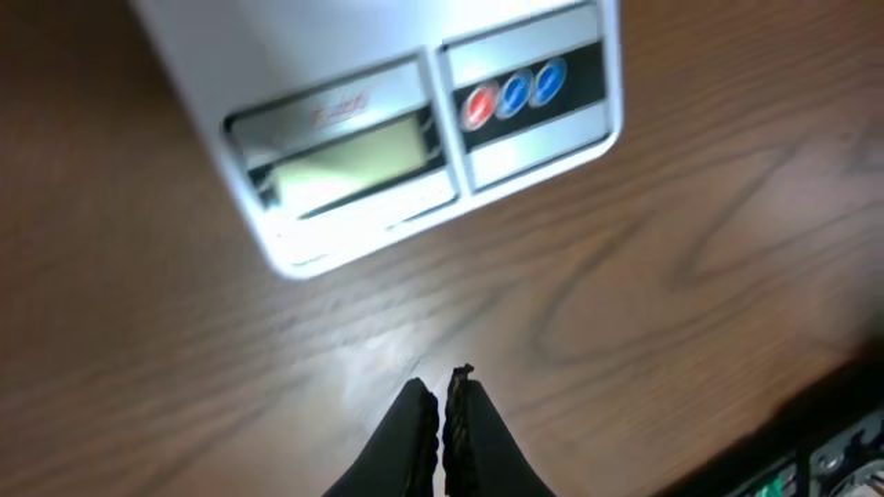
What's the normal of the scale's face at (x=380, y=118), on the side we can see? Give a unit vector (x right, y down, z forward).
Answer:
(0.36, 0.38, -0.85)
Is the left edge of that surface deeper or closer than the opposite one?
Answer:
Closer.
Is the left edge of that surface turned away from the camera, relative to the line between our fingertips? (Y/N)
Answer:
N
